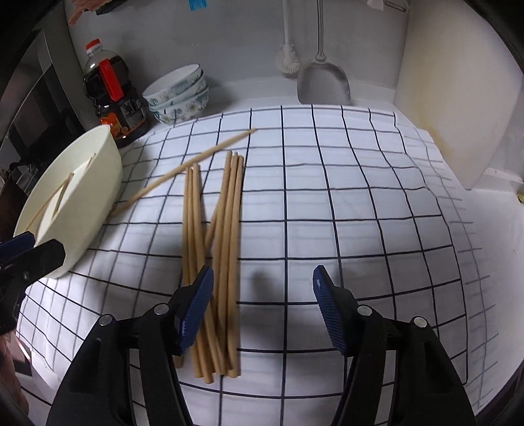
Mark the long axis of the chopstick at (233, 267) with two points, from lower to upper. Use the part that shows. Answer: (232, 377) and (240, 156)
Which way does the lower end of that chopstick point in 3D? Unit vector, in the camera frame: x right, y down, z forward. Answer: [0.02, 0.81, -0.58]
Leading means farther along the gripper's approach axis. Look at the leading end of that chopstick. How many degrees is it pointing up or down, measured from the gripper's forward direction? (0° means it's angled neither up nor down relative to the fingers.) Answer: 42° up.
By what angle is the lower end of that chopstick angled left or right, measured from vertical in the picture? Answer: 2° left.
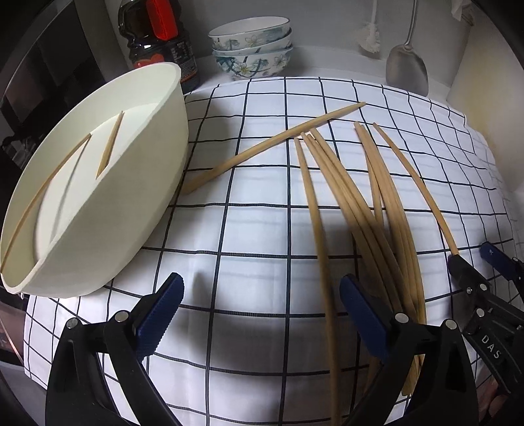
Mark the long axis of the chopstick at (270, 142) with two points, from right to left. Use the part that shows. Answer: (365, 103) and (180, 193)
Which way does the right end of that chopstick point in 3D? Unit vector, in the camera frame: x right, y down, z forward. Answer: [0.84, -0.51, 0.17]
